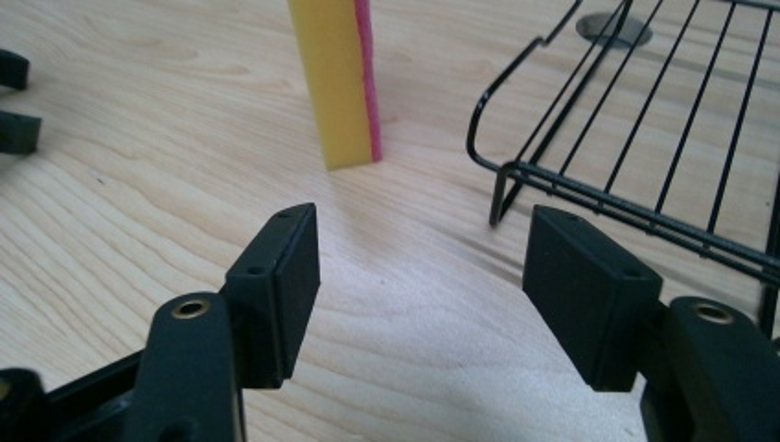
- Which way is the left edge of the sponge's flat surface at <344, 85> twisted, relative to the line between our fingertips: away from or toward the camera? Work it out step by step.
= Normal (right, down, forward): x=0.17, y=0.80, z=-0.58
Line between the fingertips: x=1.00, y=0.01, z=0.01
Result: toward the camera
